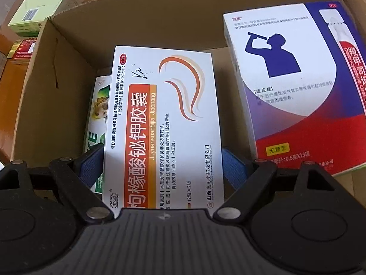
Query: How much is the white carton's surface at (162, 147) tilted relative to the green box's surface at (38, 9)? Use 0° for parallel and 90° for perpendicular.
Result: 19°.
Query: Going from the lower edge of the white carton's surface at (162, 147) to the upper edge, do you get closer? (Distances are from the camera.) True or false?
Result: False.
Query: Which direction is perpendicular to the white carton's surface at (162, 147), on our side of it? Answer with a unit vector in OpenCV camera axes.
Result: x=0.15, y=-0.23, z=-0.96
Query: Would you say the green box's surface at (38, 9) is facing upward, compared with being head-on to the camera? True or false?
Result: True.
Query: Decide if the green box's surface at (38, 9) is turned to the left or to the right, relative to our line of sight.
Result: Left.
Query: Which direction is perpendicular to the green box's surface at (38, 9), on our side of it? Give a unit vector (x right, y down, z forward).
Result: x=-0.17, y=-0.20, z=-0.96
